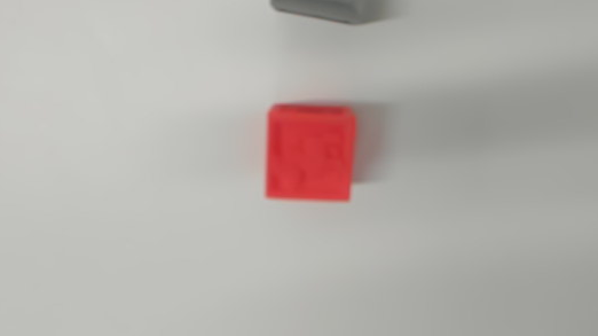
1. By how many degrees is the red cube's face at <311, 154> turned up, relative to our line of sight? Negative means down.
-6
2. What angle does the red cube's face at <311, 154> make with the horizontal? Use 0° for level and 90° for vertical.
4°
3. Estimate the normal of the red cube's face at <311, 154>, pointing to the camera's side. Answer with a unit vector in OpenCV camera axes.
x=-0.01, y=0.12, z=-0.99
